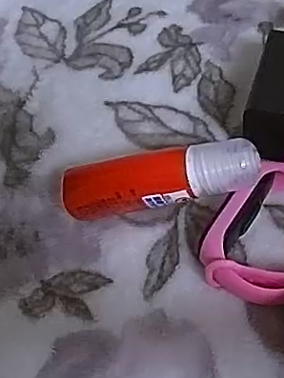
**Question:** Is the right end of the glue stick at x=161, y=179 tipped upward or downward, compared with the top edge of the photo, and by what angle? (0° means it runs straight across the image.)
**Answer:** up by 12°

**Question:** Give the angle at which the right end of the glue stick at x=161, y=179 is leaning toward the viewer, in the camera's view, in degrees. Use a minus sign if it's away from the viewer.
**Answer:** 16

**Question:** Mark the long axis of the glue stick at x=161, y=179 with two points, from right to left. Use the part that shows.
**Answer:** x=260, y=158 and x=61, y=201

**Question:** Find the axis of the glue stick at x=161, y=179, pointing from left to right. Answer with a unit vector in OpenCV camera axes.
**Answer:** x=0.93, y=-0.20, z=-0.30

